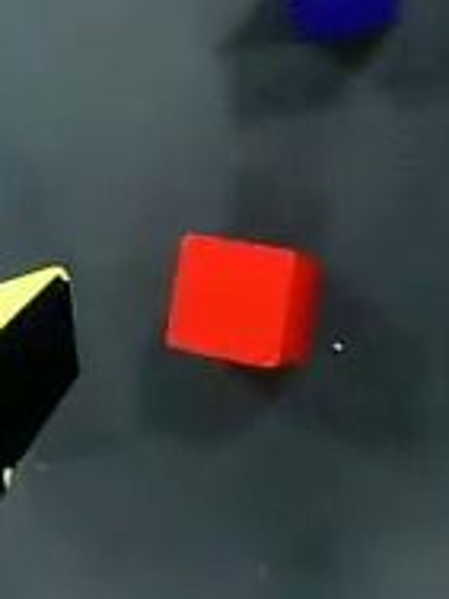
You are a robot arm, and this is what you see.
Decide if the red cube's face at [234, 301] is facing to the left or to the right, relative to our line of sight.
to the left
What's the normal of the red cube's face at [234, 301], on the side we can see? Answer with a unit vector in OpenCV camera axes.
[-0.32, -0.04, -0.95]
